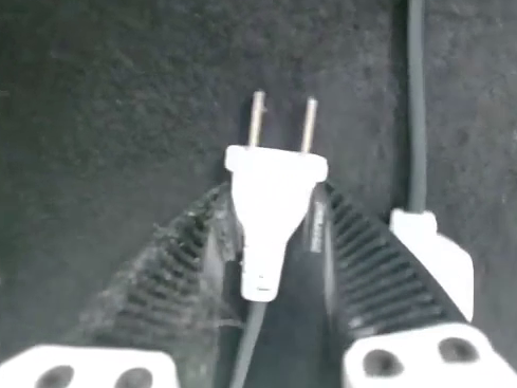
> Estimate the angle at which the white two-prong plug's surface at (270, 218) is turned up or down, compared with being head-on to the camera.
down by 19 degrees
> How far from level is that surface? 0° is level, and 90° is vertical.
4 degrees
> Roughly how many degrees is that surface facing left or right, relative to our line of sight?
right by 4 degrees
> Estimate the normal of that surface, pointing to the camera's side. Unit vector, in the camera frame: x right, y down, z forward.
[0.05, 0.27, -0.96]
